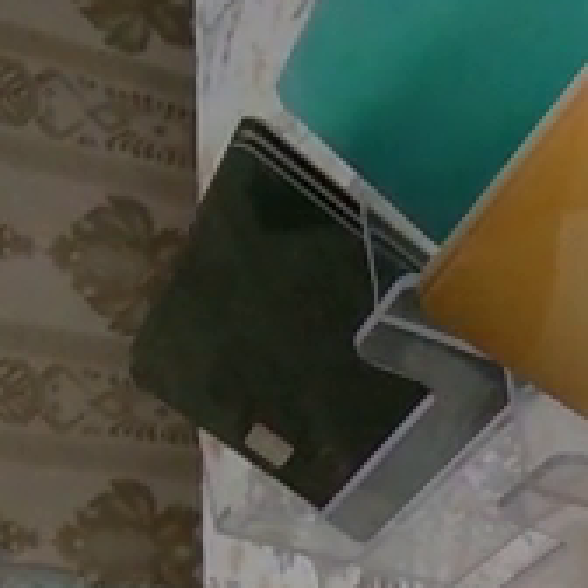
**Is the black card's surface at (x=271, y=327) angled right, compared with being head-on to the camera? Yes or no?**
No

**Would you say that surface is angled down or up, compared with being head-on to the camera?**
Down

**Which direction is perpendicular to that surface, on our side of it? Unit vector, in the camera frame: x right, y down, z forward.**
[-0.61, 0.54, -0.58]

